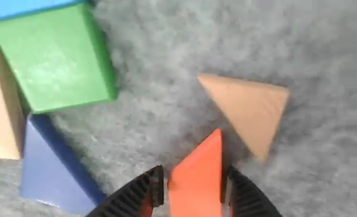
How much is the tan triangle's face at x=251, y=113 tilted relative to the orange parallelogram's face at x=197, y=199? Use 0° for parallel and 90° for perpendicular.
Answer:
2 degrees
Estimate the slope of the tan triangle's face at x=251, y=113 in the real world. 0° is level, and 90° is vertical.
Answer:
1 degree
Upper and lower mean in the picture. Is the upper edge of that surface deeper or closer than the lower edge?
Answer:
closer
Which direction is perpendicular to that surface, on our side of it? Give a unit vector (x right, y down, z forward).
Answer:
(-0.08, 0.39, -0.92)
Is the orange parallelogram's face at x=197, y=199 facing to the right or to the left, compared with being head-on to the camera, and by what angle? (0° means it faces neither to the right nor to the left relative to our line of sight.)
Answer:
3 degrees left
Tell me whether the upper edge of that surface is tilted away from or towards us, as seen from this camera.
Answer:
towards
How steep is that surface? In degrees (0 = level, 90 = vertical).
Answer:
2 degrees
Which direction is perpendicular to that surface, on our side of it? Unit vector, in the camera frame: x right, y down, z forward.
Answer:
(-0.09, 0.36, -0.93)
